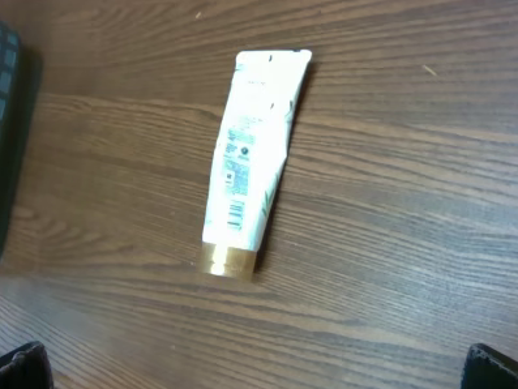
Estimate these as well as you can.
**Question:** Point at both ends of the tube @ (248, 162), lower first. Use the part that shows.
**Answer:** (223, 277) and (275, 41)

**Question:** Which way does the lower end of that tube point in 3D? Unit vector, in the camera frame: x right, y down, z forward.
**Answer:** (-0.20, 0.96, -0.20)

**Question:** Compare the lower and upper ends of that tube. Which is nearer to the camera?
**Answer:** Lower

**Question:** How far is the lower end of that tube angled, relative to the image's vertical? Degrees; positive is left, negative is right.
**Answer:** 12

